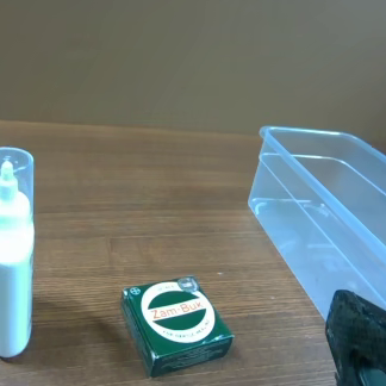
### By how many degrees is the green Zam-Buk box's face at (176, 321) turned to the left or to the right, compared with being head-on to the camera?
to the right by 15°

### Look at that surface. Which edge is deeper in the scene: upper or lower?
the upper edge

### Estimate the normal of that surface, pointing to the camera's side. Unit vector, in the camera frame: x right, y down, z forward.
x=0.22, y=-0.80, z=-0.56

